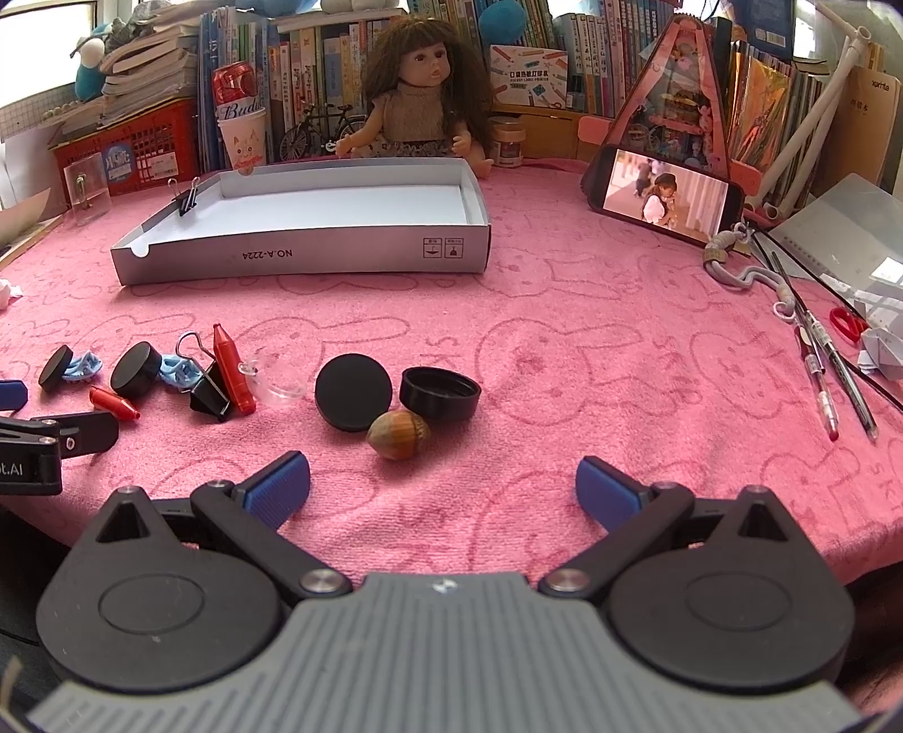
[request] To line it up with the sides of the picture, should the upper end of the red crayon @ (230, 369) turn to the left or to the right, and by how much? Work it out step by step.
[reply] Ends: upper (216, 323); lower (247, 414)
Result: Turn it to the right by 19 deg
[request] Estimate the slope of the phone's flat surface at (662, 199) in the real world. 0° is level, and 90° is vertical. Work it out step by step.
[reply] Normal (right, down, forward): (-0.47, 0.15, -0.87)
Up: (0.03, -0.76, -0.65)
Result: 64 deg
